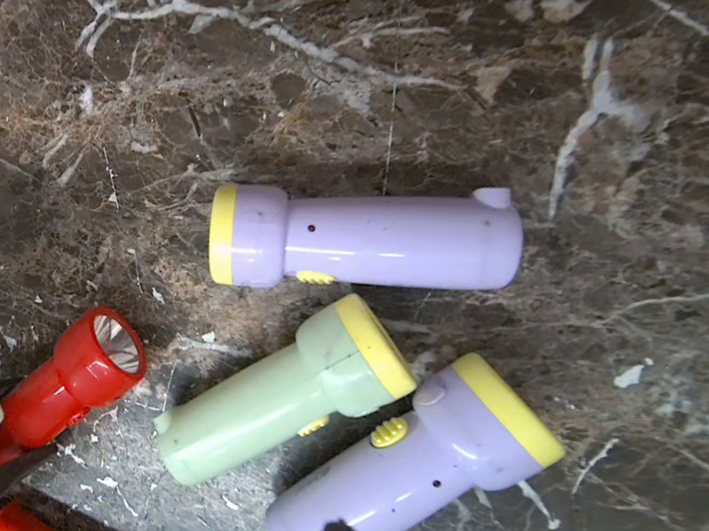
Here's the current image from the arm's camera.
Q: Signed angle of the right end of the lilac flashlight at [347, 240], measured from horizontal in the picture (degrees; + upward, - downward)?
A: -2
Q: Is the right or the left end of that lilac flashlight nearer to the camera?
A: left
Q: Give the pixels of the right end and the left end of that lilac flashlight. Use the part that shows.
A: [522, 246] and [209, 235]
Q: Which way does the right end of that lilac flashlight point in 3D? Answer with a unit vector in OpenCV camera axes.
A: (0.98, 0.05, 0.18)
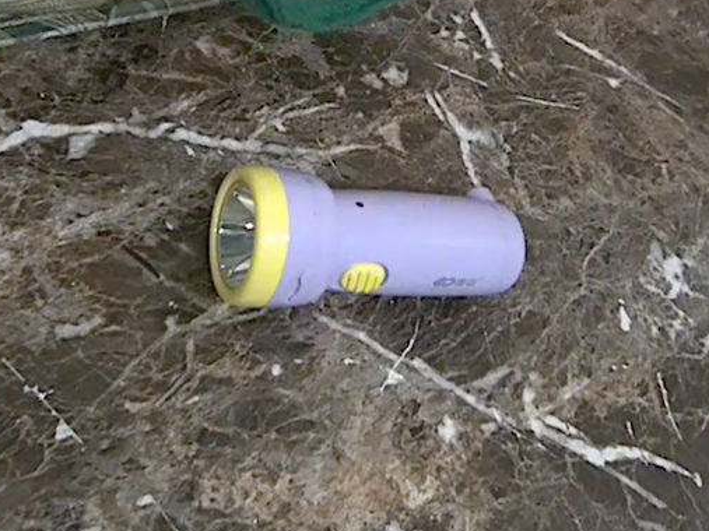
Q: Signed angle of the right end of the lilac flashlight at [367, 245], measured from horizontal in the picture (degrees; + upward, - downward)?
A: -2
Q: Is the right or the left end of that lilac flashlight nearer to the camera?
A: left
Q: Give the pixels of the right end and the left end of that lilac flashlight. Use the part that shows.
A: [524, 251] and [209, 240]
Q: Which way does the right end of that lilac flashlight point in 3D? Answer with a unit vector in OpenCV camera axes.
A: (0.84, 0.02, 0.54)
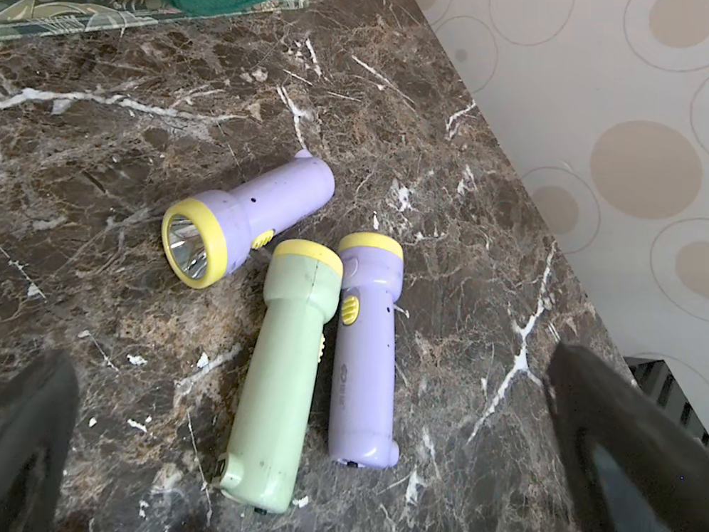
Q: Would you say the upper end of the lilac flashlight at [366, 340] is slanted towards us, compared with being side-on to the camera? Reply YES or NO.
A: NO
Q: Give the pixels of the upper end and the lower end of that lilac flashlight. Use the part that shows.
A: [375, 233] and [354, 466]
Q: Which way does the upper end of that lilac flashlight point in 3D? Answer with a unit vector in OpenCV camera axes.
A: (0.13, -0.93, 0.34)
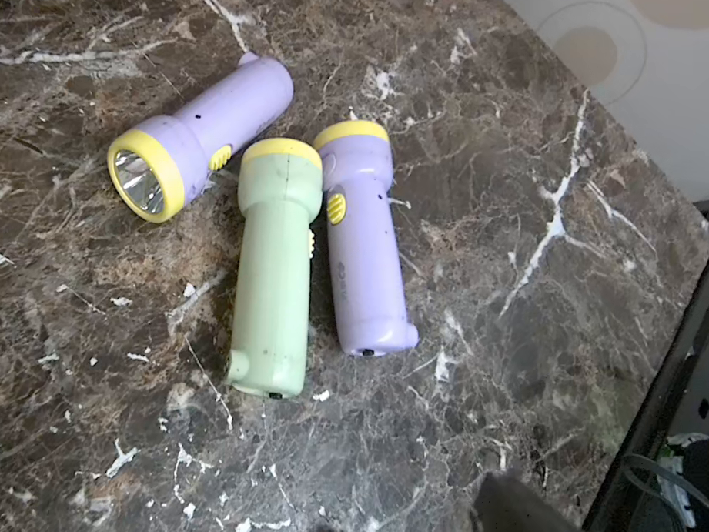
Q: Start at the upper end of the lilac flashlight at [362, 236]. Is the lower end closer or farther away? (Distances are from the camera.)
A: closer
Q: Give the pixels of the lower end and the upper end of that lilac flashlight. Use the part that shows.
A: [371, 355] and [353, 120]
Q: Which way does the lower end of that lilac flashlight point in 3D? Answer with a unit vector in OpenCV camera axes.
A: (0.06, 0.96, -0.27)
